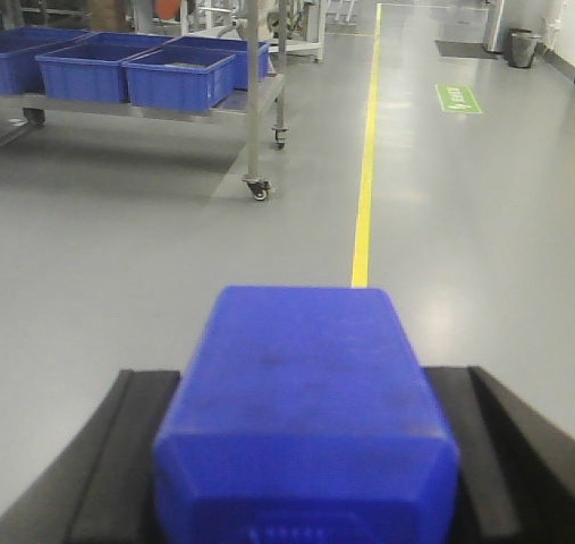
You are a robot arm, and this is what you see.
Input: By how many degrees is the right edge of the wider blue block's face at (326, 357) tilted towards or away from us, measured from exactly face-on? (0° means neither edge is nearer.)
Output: Away by 4 deg
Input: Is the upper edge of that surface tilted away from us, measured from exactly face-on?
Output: Yes
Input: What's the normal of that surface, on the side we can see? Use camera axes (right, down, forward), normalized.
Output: (0.01, -0.91, -0.42)
